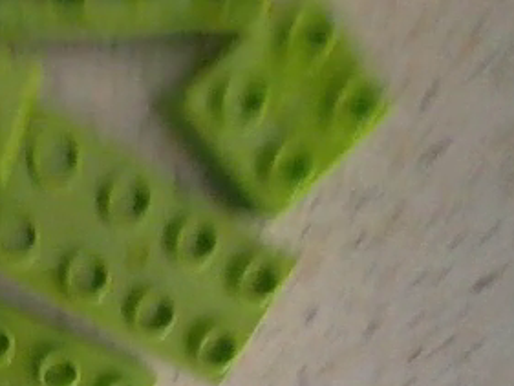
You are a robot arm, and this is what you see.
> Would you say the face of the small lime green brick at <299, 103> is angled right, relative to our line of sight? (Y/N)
Y
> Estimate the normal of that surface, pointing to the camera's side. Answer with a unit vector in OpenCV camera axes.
x=0.41, y=0.09, z=-0.91
